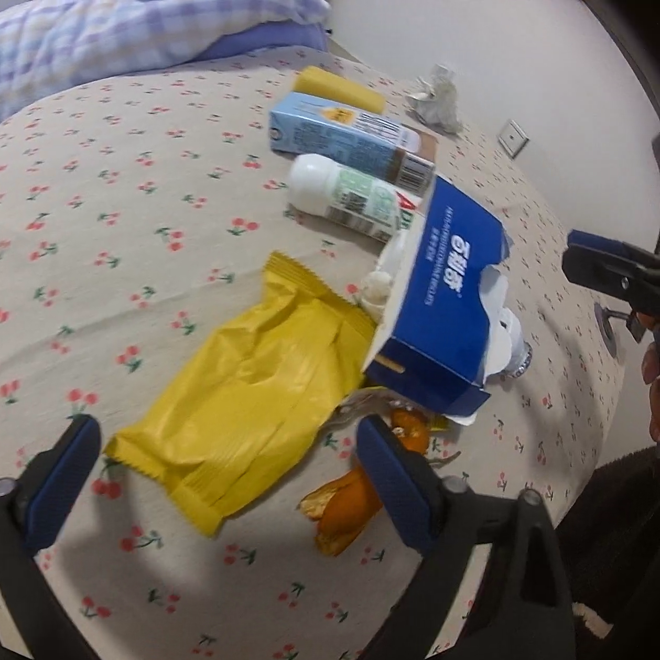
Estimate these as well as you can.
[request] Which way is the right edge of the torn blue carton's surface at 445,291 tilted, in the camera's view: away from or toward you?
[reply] away from me
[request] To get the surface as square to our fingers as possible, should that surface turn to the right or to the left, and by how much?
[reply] turn it to the right by 3 degrees
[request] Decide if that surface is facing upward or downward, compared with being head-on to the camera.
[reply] upward
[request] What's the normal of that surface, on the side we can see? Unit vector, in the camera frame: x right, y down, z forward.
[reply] x=0.28, y=-0.15, z=-0.95
